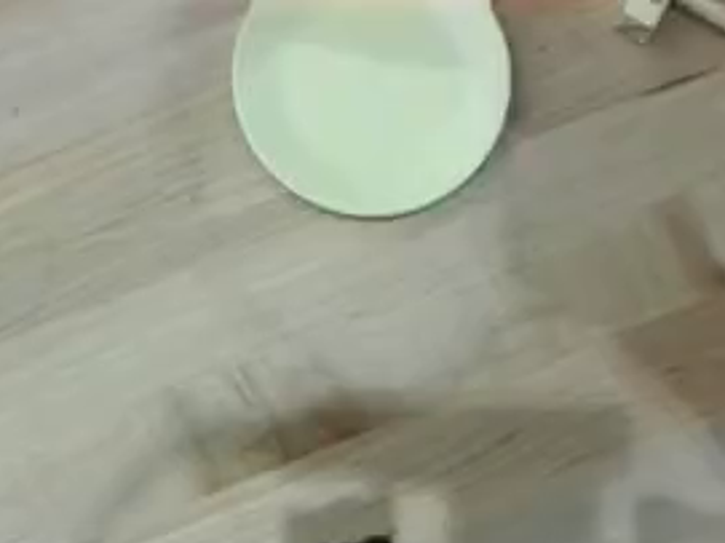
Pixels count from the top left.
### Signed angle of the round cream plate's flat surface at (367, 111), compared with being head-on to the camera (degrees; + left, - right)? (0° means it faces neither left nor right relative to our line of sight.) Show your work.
Normal (right, down, forward): [-0.03, -0.24, -0.97]
Result: 1

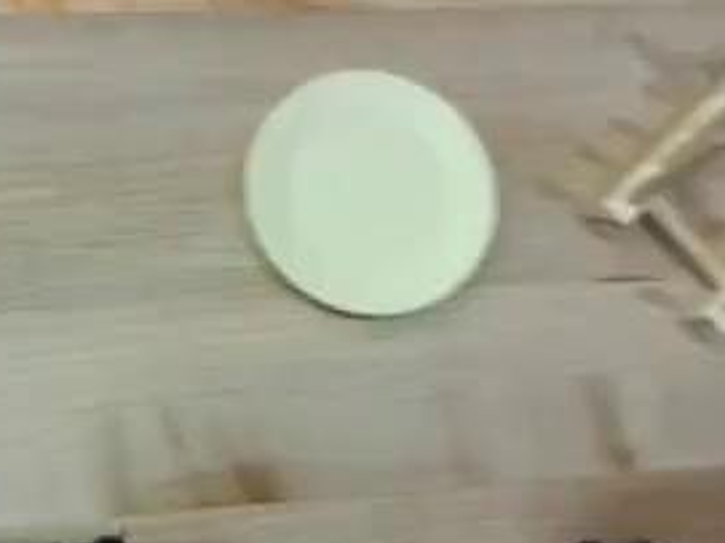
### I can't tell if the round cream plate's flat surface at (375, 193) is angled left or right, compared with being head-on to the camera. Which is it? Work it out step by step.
Normal (right, down, forward): [0.31, -0.33, -0.89]
Result: Right

